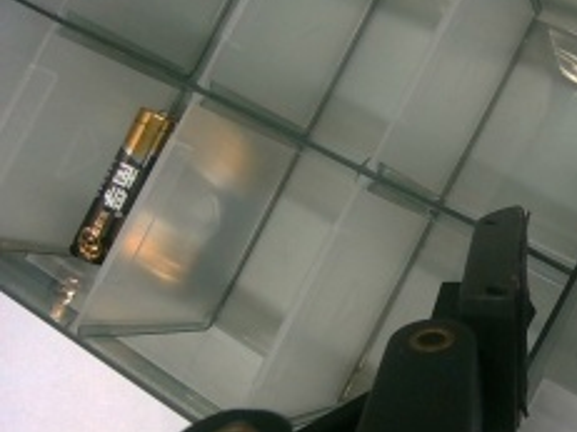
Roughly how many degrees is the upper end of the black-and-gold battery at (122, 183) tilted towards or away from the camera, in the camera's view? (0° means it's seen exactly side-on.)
towards by 7°

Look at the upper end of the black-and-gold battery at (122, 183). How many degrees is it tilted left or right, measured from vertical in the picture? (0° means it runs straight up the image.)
right by 27°

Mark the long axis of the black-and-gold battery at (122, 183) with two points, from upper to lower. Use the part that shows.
(159, 111) and (83, 259)

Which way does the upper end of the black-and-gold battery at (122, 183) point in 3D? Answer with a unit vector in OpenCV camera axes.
x=0.42, y=-0.90, z=-0.07

